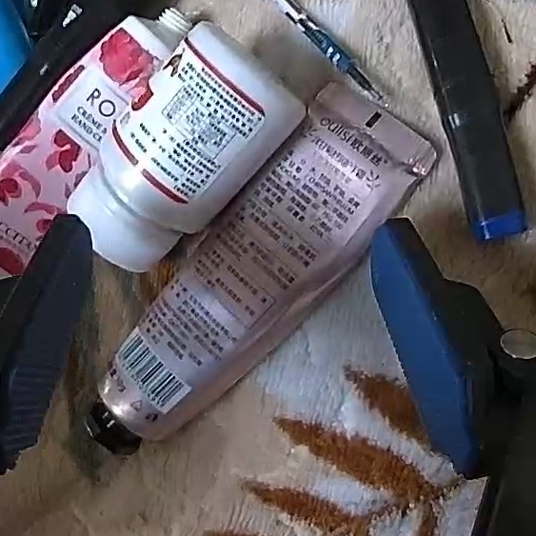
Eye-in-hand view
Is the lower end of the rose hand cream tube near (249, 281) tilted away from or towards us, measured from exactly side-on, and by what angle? 6° away
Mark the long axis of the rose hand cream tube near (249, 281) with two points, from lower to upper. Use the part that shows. (96, 440) and (392, 111)
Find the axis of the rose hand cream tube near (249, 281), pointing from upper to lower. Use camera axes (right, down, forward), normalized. (-0.66, 0.75, 0.05)
